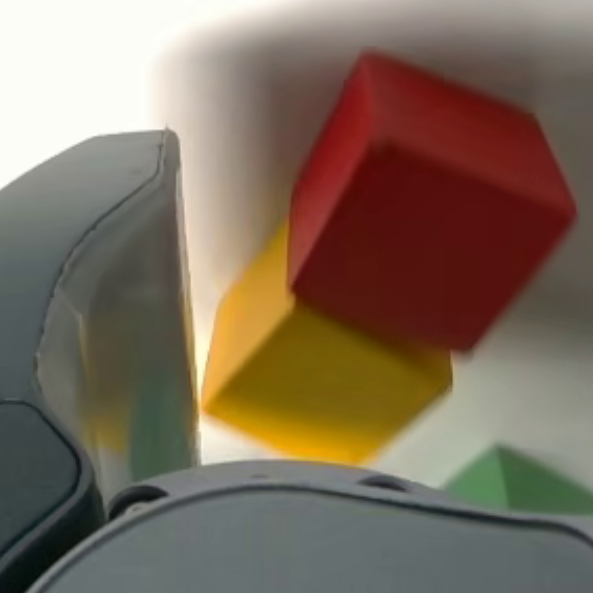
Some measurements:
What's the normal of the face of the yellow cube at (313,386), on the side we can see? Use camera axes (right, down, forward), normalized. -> x=-0.03, y=0.63, z=-0.77
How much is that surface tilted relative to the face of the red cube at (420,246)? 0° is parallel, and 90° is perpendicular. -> 2°.
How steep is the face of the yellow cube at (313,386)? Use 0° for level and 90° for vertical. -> 0°.
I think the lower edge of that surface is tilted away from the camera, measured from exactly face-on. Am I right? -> Yes.
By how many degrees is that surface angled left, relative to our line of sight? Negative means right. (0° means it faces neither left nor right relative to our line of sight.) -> 2
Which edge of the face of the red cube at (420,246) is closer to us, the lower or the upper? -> Upper.
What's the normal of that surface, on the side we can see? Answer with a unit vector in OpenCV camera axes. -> x=-0.02, y=0.62, z=-0.79
